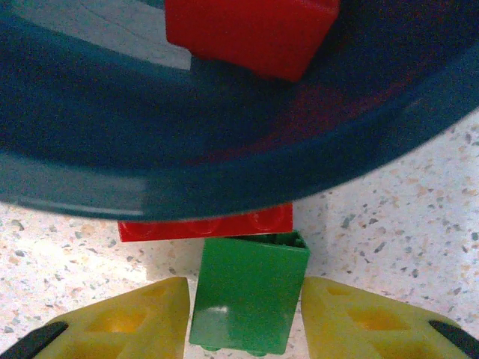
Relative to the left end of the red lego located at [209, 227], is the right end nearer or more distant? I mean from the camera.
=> Nearer
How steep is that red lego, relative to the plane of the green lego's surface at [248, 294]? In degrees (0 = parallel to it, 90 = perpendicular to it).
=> 4°
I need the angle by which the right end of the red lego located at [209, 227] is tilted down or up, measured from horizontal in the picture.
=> 5° up
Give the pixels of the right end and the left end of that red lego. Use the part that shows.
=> [293, 220] and [118, 234]
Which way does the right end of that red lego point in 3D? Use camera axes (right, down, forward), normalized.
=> [0.99, -0.09, -0.07]
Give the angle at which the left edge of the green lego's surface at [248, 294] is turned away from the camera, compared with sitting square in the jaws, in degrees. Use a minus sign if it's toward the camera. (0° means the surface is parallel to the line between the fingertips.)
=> -1
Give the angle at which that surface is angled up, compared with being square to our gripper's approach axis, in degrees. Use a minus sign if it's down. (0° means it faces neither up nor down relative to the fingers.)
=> 13
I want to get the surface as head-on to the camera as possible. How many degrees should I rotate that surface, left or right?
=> Turn it 3° left
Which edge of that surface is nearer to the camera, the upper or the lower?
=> Upper
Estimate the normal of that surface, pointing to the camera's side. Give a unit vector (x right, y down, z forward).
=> [0.01, 0.22, -0.97]
